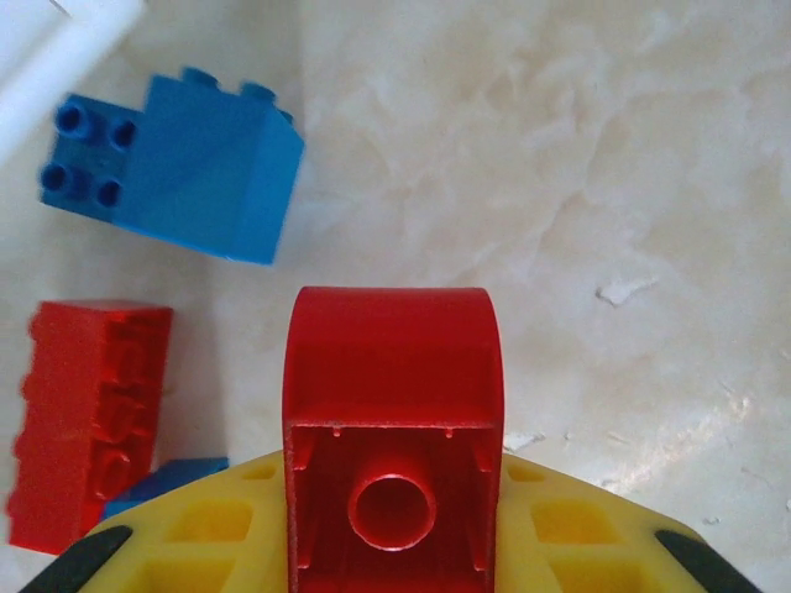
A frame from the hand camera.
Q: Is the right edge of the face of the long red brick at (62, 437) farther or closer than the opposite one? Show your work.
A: Normal (right, down, forward): [-0.08, 0.02, -1.00]
Result: closer
